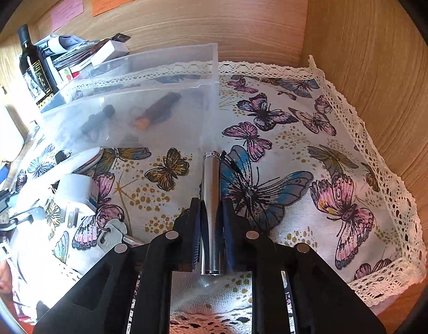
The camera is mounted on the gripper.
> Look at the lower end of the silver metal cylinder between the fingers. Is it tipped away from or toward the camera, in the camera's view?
Toward.
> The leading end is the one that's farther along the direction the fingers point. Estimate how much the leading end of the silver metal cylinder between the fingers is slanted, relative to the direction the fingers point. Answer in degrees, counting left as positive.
1
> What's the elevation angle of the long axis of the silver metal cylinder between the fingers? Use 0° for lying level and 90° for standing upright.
3°.
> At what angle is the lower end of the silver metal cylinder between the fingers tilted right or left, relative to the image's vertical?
Right by 1°.
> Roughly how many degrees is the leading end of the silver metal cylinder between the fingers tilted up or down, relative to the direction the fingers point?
Up by 35°.
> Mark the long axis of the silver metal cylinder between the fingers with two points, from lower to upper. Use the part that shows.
[212, 274] and [210, 151]
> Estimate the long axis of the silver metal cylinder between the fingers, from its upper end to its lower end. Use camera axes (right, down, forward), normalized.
x=0.02, y=0.78, z=-0.63
